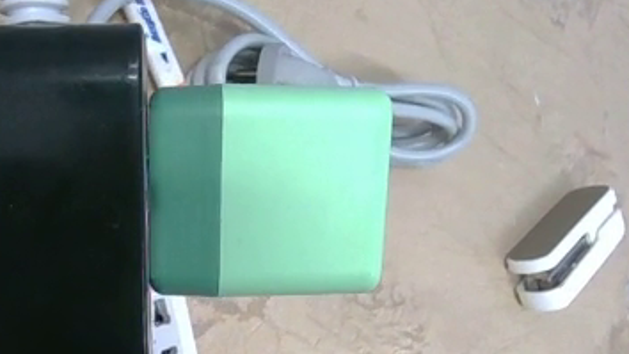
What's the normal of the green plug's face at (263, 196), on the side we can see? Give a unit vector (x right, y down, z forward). (0.41, 0.04, -0.91)
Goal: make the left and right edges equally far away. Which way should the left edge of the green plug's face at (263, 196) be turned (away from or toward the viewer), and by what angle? Turn it 21 degrees away from the viewer.
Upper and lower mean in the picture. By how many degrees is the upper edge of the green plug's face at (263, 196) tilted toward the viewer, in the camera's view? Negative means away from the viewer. 4
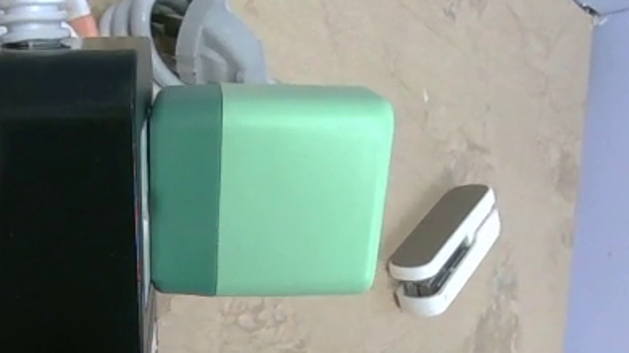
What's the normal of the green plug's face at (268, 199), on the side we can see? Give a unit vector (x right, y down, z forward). (0.27, 0.13, -0.95)
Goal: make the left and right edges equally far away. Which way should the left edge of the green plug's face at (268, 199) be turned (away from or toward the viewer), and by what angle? Turn it 12 degrees away from the viewer.
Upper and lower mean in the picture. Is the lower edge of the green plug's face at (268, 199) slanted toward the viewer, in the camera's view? No.
